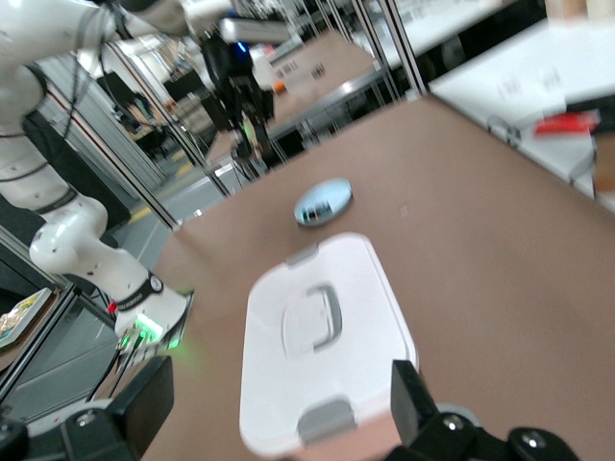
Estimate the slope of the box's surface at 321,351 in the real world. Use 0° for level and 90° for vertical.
1°

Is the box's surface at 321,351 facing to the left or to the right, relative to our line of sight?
left

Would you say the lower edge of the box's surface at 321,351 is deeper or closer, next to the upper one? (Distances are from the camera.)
closer

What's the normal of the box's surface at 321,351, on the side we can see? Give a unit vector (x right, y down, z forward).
[-0.48, -0.72, -0.50]

